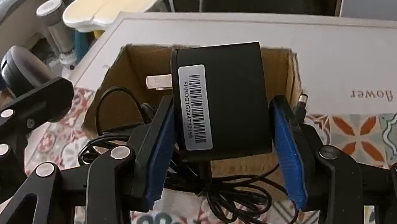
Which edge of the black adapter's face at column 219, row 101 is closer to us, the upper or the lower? The lower edge
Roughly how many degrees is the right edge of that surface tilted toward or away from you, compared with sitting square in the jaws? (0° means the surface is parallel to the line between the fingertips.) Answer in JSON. {"direction": "toward", "degrees": 6}
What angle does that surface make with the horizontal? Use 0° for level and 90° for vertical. 27 degrees
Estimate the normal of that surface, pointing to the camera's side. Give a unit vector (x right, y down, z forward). (-0.19, -0.16, -0.97)
